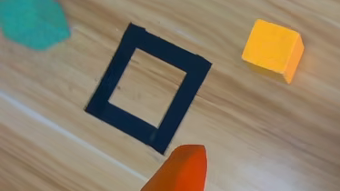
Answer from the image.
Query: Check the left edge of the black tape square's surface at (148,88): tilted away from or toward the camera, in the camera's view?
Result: away
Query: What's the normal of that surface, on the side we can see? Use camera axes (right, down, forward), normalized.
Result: x=-0.45, y=-0.19, z=-0.87
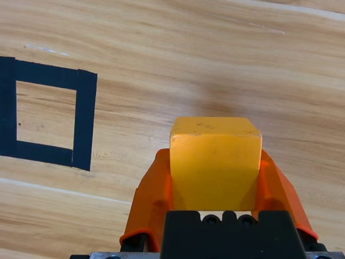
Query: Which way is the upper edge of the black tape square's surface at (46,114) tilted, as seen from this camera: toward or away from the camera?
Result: toward
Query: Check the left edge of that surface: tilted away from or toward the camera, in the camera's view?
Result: away
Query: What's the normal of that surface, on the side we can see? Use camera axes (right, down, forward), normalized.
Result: x=-0.16, y=0.18, z=-0.97
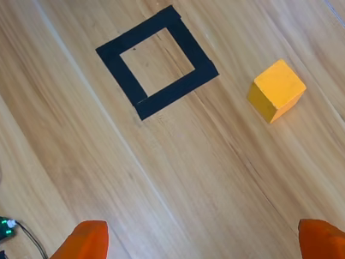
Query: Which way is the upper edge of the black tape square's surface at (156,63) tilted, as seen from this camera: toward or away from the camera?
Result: away
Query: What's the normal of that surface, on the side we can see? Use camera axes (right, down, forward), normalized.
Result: x=-0.06, y=-0.34, z=-0.94
